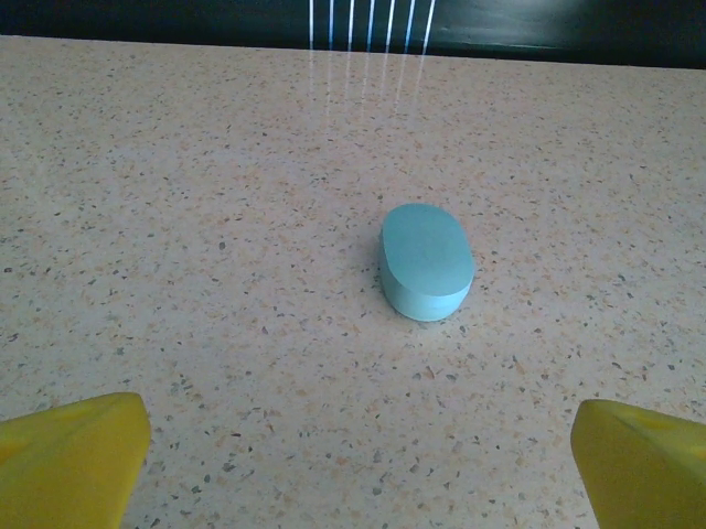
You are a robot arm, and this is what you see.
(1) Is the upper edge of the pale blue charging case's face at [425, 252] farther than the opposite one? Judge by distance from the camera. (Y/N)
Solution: Y
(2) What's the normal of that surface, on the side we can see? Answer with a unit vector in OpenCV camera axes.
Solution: [0.04, -0.66, -0.75]
